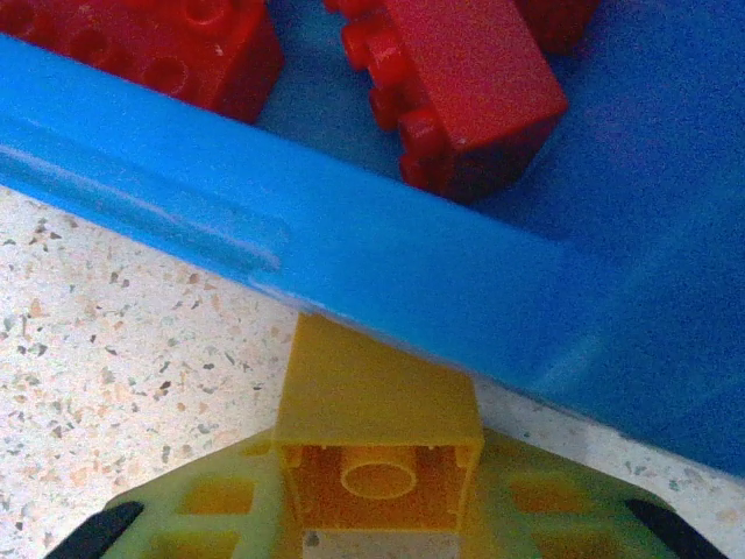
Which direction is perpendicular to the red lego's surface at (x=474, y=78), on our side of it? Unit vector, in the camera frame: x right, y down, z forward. [-0.05, -0.13, -0.99]
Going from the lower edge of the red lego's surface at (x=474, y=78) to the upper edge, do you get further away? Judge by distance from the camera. Yep
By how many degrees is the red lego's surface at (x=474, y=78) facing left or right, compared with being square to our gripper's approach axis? 2 deg left
